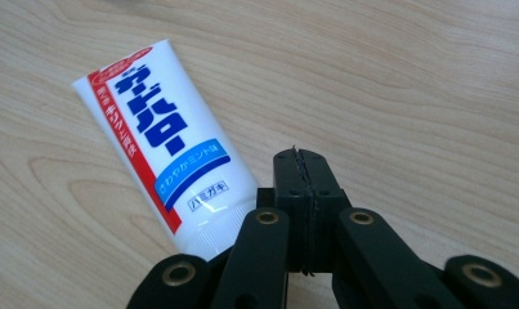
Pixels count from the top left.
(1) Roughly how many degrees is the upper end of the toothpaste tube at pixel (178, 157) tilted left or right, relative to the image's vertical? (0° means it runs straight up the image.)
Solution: 33° left
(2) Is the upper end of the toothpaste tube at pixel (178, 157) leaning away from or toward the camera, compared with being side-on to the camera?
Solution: away from the camera
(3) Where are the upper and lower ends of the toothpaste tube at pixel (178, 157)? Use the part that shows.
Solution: (115, 59) and (234, 244)
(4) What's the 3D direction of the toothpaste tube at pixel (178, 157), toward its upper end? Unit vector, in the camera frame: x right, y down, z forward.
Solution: x=-0.57, y=-0.76, z=0.31
